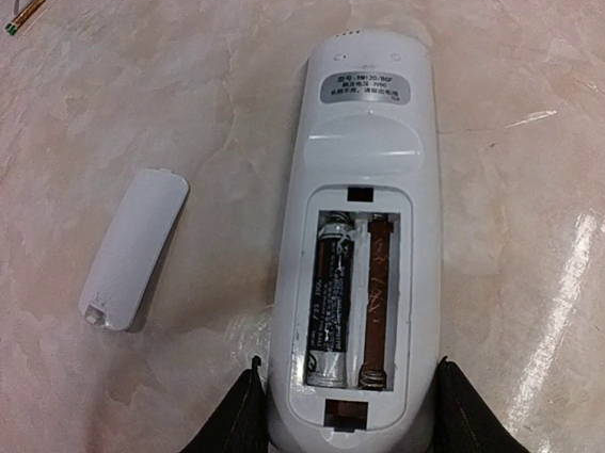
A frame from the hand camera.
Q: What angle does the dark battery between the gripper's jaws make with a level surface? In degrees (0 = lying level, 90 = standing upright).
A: 2 degrees.
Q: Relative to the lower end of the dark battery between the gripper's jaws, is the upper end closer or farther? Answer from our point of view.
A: Farther.
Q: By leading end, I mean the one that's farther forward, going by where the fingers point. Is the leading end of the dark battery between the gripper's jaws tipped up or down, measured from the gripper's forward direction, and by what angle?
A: 40 degrees up.
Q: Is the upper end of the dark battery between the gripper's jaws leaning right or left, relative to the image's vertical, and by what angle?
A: 3 degrees right.
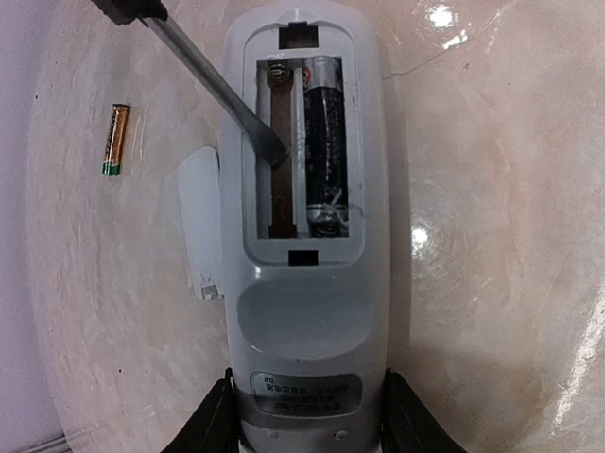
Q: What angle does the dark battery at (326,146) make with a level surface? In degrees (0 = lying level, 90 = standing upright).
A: 1 degree.
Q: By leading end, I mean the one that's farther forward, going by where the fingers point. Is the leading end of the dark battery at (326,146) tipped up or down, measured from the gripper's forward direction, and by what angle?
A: 65 degrees up.
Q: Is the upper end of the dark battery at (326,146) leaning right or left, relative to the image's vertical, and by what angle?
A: 3 degrees left.
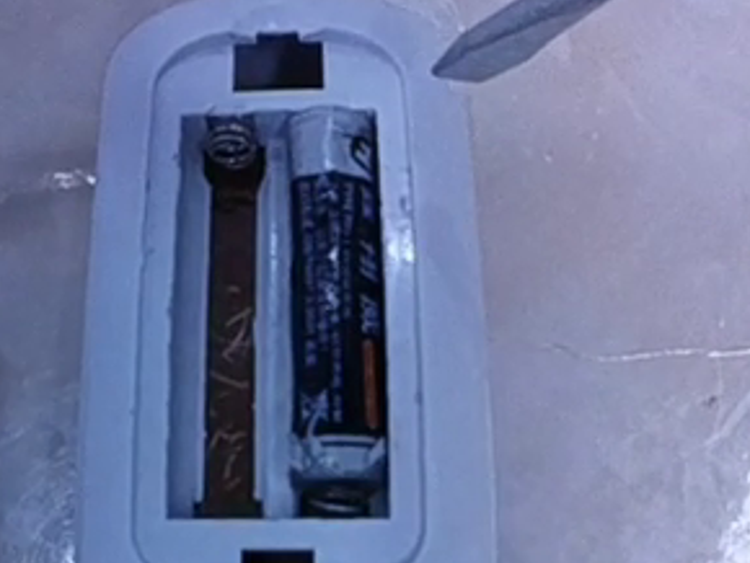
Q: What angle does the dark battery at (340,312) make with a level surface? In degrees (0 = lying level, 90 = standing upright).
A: 7 degrees.
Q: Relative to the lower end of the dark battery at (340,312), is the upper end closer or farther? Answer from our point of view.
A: Farther.
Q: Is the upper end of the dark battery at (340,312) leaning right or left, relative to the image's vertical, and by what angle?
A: 1 degree left.
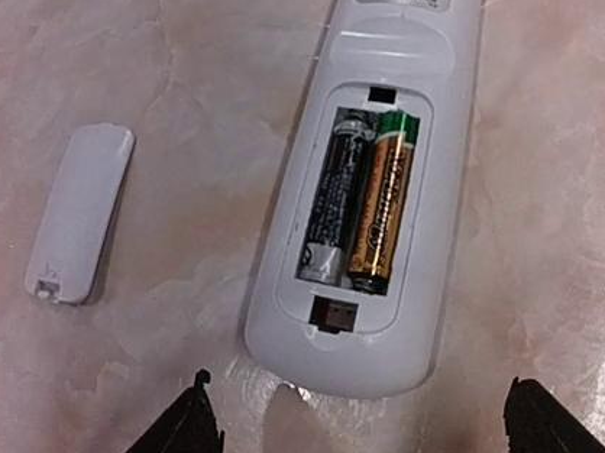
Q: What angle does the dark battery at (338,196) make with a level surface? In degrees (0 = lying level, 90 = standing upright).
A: 1 degree.
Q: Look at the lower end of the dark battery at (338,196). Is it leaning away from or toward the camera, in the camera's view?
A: Toward.
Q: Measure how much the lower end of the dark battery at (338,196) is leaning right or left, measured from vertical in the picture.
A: 14 degrees left.
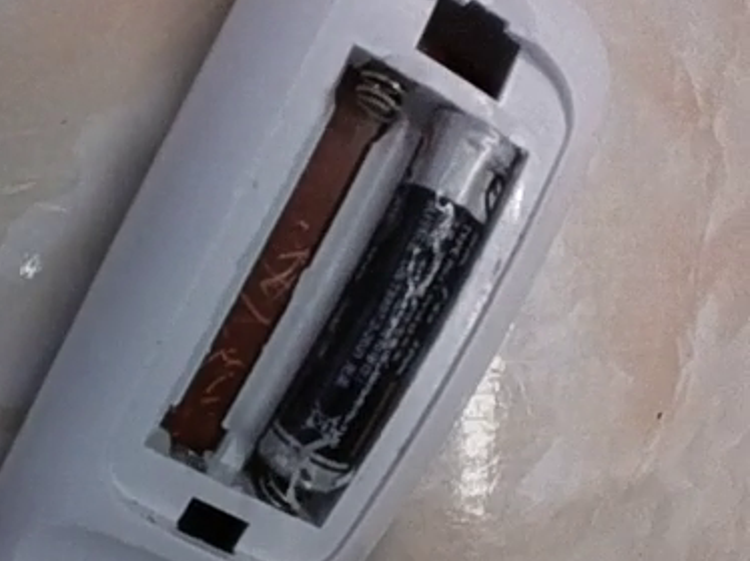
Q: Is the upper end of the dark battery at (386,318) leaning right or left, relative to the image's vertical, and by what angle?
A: 29 degrees right.
